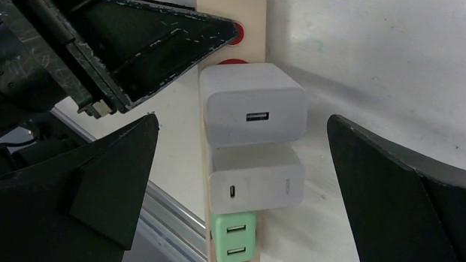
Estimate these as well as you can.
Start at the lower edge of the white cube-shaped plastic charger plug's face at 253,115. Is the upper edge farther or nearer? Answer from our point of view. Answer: Nearer
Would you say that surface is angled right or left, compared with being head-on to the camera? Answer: Right
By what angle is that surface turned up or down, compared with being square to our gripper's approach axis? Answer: 35 deg up
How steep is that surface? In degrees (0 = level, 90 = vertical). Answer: 40 deg
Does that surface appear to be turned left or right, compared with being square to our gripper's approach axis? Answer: Right
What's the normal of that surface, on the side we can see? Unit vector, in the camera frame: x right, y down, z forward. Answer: x=0.11, y=0.39, z=-0.91
